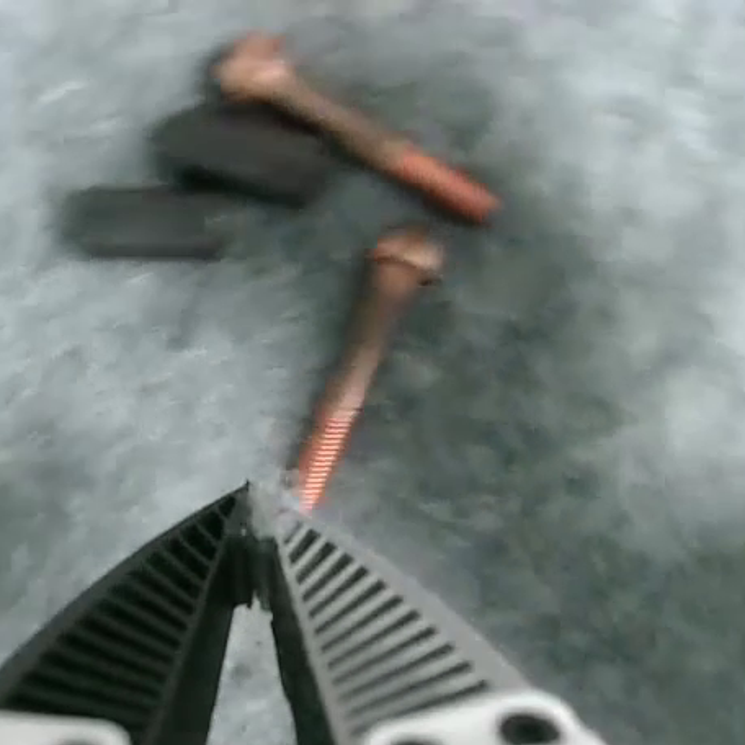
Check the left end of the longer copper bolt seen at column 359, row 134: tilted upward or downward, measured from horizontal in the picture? Up.
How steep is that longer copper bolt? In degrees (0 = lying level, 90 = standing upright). 5°.
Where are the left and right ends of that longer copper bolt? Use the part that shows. column 222, row 47 and column 491, row 216
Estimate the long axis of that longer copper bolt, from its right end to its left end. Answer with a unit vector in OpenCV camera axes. (-0.85, -0.51, -0.14)
